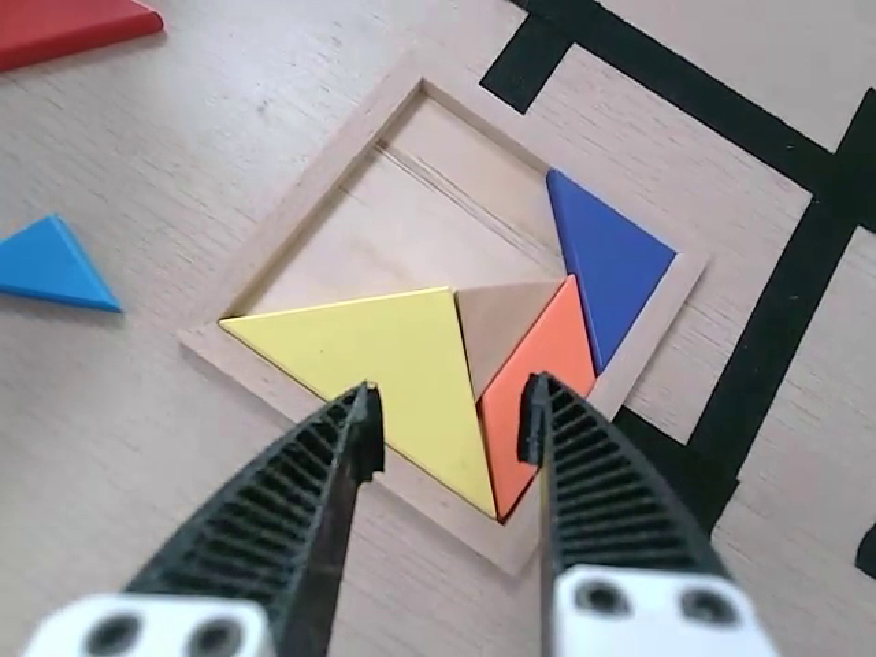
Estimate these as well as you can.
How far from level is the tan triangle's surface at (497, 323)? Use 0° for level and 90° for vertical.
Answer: 2°
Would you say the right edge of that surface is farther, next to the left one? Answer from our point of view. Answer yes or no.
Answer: yes
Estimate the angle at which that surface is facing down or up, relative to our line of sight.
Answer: 10° up
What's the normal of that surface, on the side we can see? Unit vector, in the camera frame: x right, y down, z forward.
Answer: x=0.10, y=-0.17, z=-0.98
